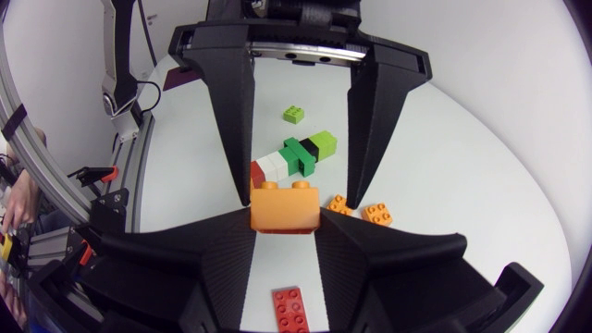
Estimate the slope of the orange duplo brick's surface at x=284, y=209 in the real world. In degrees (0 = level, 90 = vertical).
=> 25 degrees
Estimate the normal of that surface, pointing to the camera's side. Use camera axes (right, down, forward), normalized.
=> x=0.02, y=-0.29, z=-0.96
